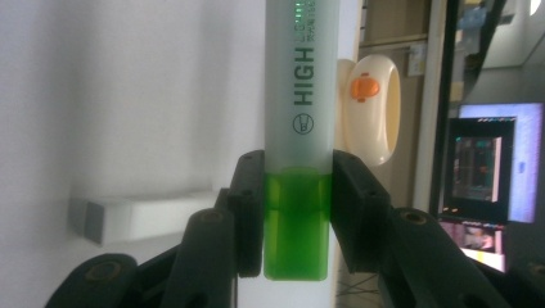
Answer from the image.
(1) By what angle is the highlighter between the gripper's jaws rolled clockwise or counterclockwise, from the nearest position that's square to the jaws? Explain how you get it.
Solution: Ends: upper (305, 0); lower (293, 281)
Axis, lower to upper (right, down, forward): x=0.03, y=-0.99, z=-0.10
Fingers: x=-0.01, y=-0.29, z=0.96
Result: Clockwise by 2 degrees
